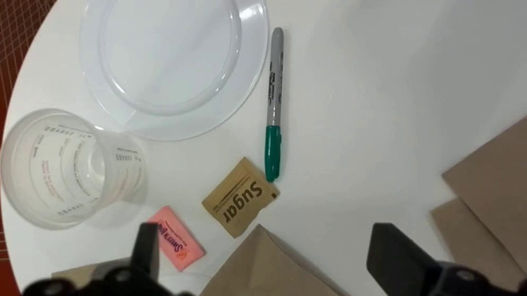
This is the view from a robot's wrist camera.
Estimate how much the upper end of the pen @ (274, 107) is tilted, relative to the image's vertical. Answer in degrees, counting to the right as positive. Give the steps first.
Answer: Ends: upper (278, 27); lower (270, 181)
Result: 3
